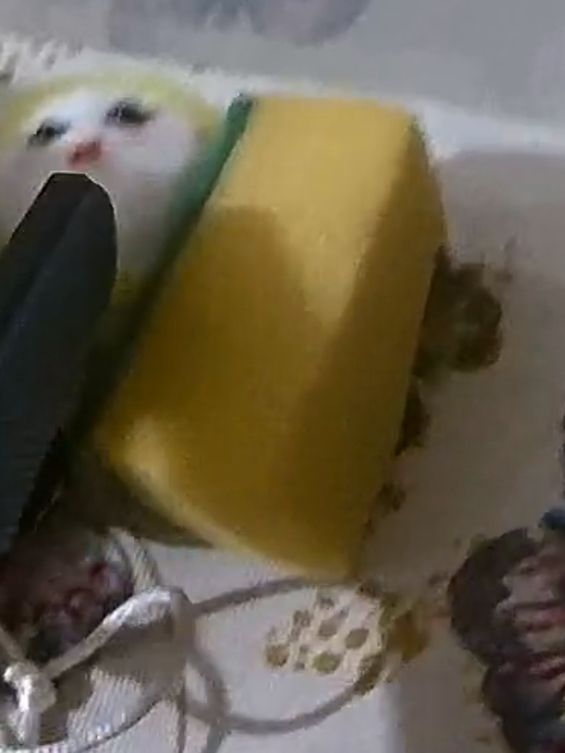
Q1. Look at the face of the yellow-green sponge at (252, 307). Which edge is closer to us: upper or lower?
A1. Lower

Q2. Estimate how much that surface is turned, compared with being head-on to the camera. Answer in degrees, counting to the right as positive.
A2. -12

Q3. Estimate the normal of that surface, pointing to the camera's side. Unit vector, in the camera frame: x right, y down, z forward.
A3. (-0.16, -0.43, -0.89)

